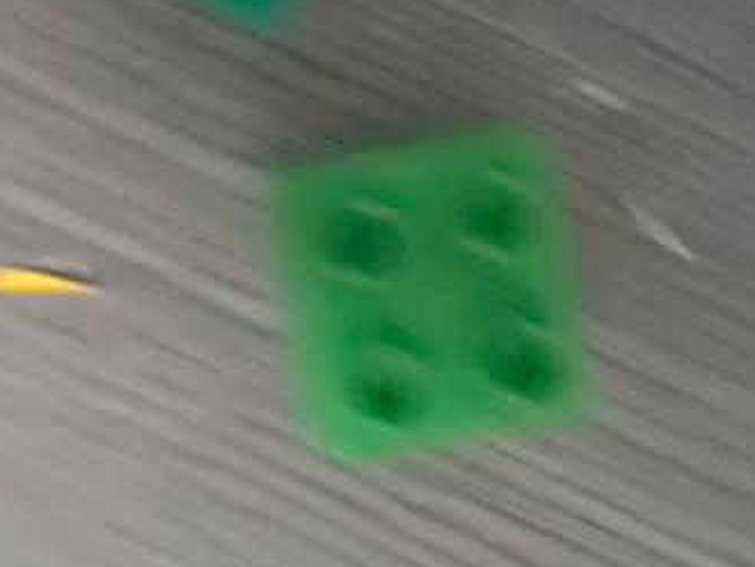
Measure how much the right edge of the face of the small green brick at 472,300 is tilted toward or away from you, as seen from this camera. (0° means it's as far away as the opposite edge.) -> away from me by 13 degrees
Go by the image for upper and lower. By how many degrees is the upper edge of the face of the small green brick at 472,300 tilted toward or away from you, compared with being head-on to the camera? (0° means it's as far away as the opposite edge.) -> toward me by 4 degrees
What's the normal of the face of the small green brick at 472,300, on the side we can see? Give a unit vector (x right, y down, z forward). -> [0.17, 0.05, -0.98]
